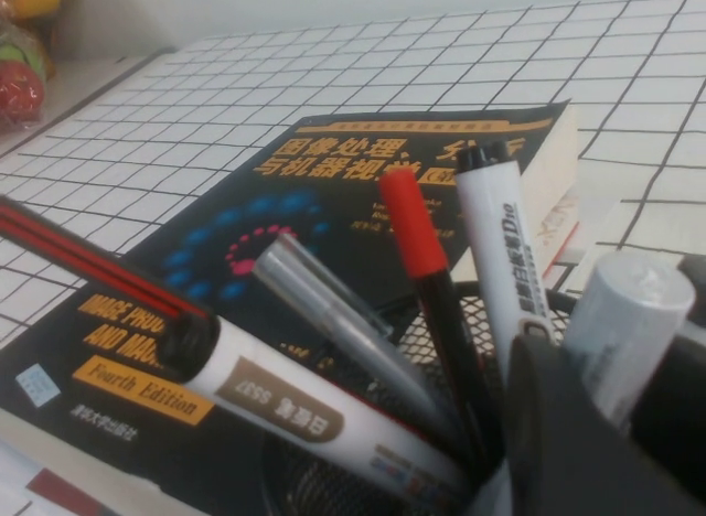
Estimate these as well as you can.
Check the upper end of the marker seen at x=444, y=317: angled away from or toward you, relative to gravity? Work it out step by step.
Ends: upper x=395, y=170; lower x=497, y=476
Axis, lower to upper (right, down, forward): x=-0.33, y=-0.92, z=-0.23
Up: x=-0.27, y=-0.79, z=-0.54
Result: away
